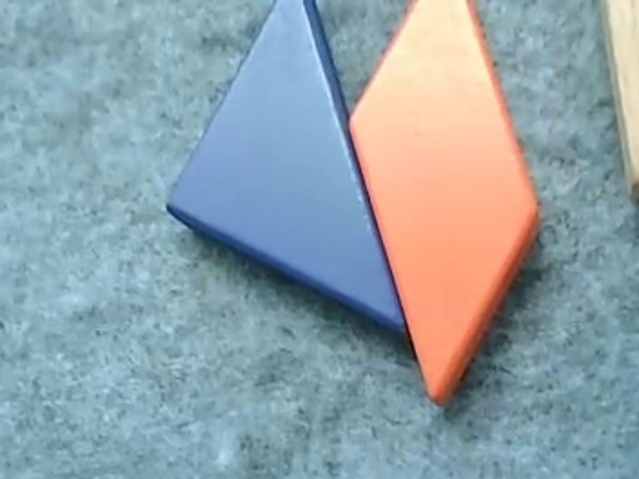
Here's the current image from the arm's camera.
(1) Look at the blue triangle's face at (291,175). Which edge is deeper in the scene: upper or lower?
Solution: the upper edge
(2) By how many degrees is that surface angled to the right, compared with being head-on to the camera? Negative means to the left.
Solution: -20
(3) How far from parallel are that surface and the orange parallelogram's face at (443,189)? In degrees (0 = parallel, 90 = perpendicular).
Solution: 1°
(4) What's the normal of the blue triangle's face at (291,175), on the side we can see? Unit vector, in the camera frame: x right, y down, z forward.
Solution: (-0.29, -0.30, -0.91)
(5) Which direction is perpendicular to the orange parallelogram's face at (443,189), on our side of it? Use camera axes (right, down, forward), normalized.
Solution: (-0.28, -0.28, -0.92)
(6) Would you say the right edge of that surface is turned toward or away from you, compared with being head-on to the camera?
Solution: toward me
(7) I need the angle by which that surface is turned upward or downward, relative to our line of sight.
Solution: 20° upward
